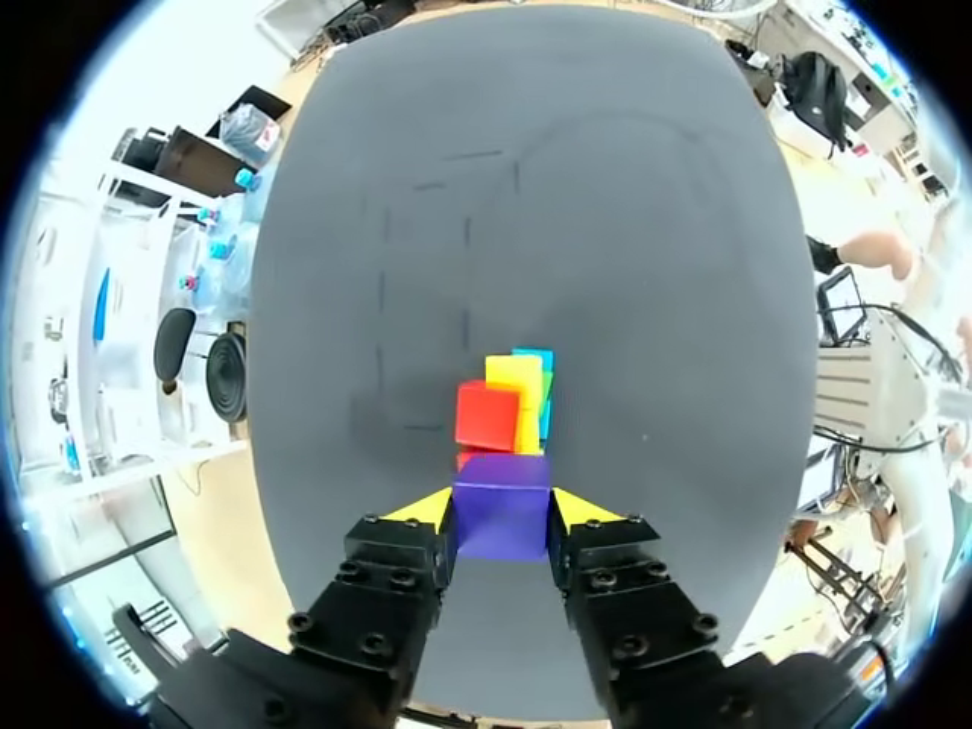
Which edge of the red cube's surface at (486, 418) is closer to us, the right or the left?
the right edge
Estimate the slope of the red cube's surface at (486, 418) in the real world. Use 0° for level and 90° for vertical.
2°
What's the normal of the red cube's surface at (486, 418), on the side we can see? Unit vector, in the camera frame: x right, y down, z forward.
[-0.17, -0.03, -0.99]
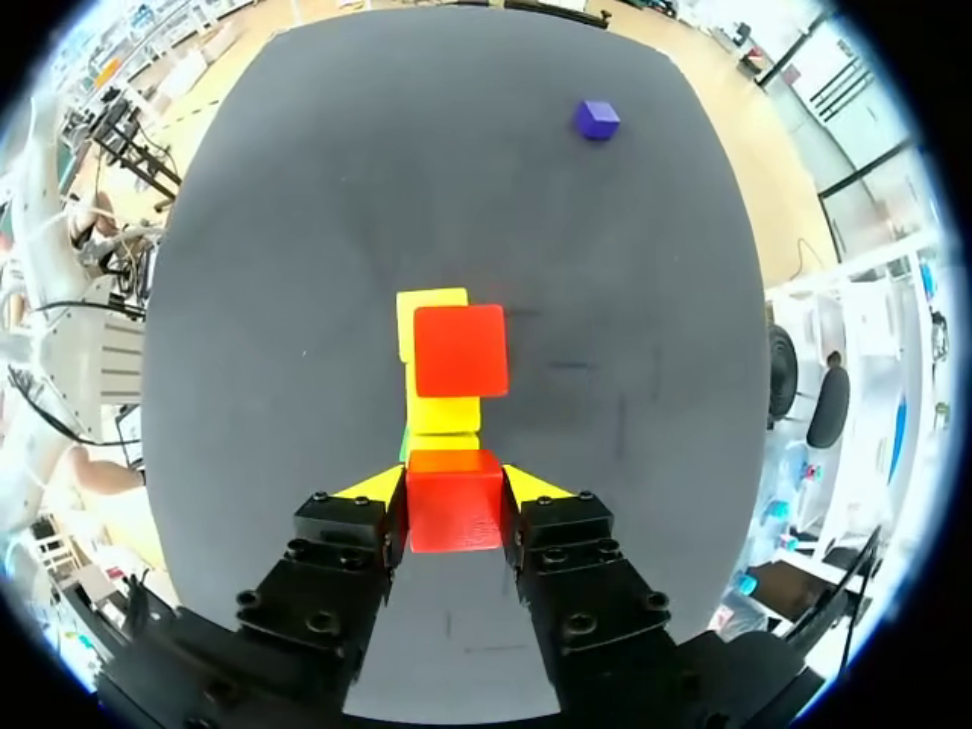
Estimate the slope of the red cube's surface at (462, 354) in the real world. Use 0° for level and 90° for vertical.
0°
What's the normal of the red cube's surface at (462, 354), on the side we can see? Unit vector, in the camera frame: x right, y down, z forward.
[0.10, -0.04, -0.99]
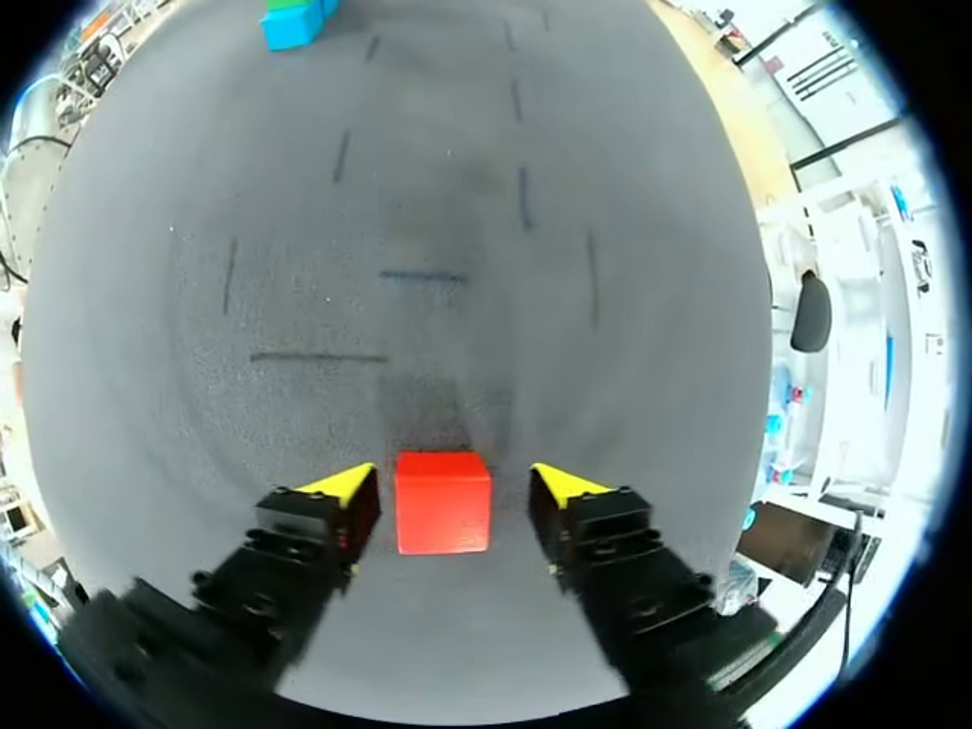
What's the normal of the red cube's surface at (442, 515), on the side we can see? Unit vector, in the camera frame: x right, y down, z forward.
[0.20, 0.02, -0.98]
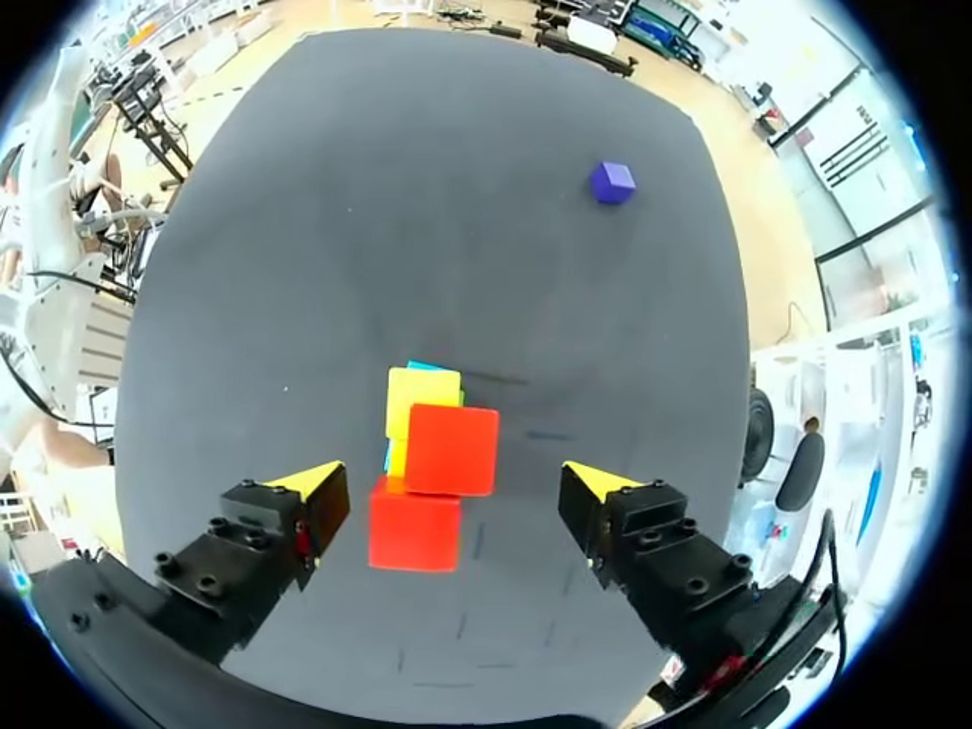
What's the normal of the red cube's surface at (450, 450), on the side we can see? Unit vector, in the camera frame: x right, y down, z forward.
[0.18, -0.13, -0.98]
